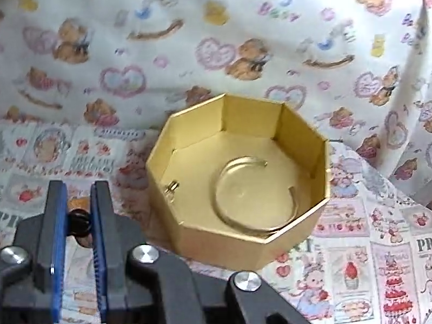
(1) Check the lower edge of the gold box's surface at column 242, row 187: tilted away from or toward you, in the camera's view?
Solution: toward
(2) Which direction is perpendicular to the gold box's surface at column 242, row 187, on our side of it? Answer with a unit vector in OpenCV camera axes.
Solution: (0.07, -0.66, -0.75)
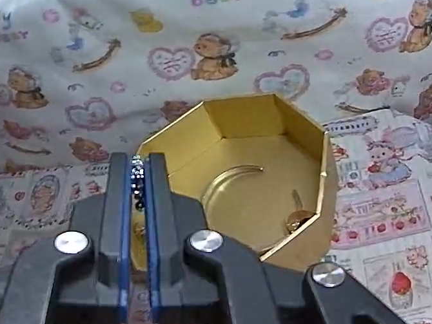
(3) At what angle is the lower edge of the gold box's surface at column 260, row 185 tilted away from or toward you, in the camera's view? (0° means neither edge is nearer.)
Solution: toward by 34°
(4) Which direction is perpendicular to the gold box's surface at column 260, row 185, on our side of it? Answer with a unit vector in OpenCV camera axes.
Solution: (-0.33, -0.59, -0.73)
